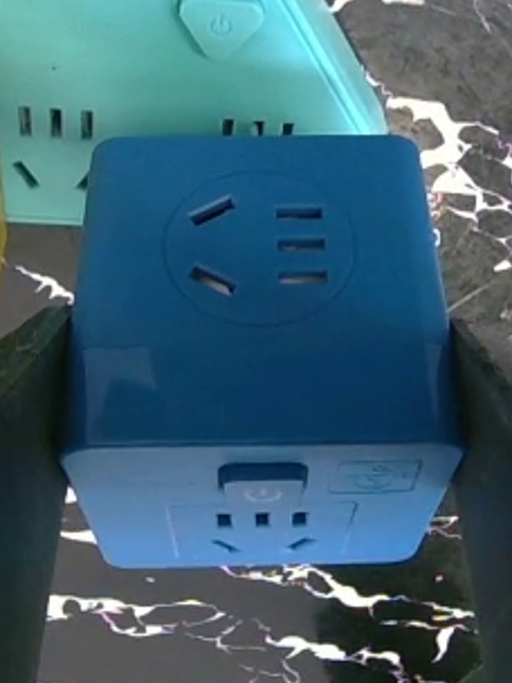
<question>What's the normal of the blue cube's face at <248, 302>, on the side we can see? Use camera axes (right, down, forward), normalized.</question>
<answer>[0.02, -0.49, -0.87]</answer>
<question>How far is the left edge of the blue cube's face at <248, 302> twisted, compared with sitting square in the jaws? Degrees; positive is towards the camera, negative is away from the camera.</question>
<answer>2</answer>
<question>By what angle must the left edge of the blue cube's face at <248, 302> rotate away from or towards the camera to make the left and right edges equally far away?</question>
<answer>turn it away from the camera by 1 degree</answer>
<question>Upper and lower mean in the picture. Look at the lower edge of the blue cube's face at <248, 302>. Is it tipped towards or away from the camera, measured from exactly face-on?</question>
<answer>towards</answer>
